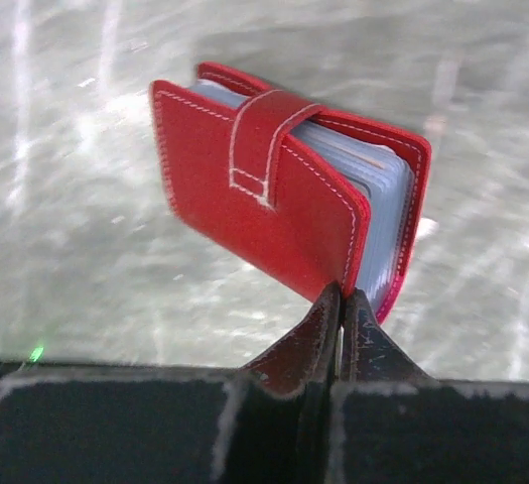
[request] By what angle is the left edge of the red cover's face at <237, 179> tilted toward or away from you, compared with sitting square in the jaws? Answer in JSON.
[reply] {"direction": "away", "degrees": 31}
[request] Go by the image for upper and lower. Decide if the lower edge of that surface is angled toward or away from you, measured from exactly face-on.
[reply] away
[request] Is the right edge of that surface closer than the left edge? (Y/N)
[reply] Y
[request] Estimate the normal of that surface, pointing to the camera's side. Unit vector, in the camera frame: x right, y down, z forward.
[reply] [-0.67, 0.49, -0.56]
